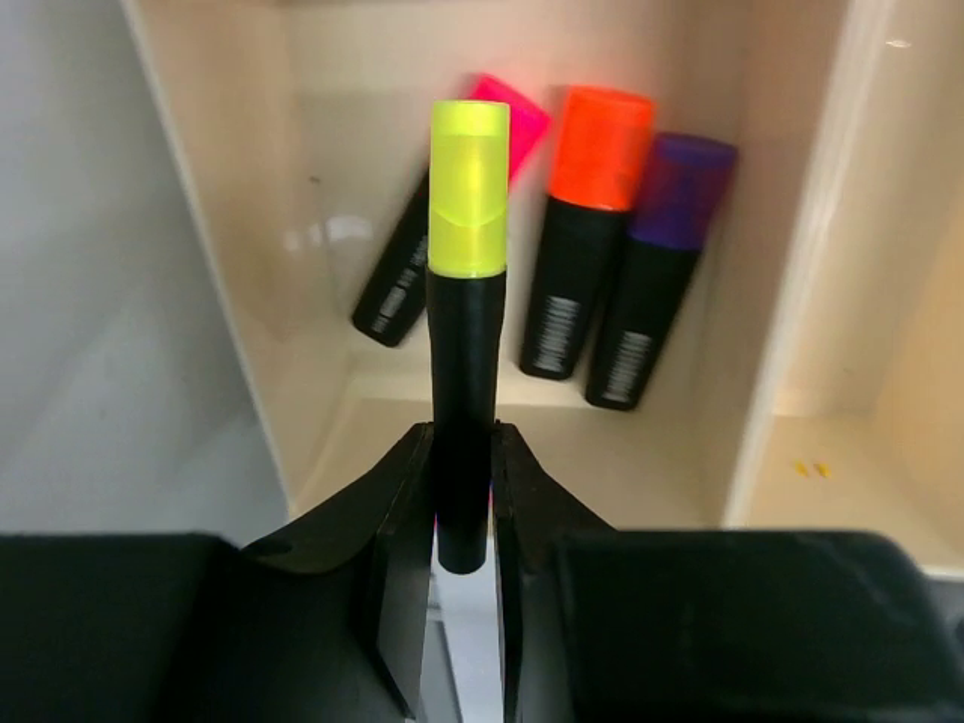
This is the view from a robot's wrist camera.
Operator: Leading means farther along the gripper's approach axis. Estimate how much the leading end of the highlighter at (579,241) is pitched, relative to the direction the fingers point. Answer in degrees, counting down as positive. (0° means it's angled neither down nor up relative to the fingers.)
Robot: -75
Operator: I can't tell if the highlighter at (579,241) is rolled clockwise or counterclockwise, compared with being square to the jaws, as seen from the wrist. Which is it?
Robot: clockwise
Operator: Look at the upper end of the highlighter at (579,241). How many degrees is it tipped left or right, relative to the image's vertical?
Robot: right by 14 degrees
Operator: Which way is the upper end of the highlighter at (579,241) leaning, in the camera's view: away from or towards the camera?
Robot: towards
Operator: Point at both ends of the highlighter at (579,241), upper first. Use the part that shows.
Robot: (617,90) and (544,378)
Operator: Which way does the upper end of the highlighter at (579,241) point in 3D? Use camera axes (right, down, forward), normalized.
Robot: [0.14, -0.81, -0.56]
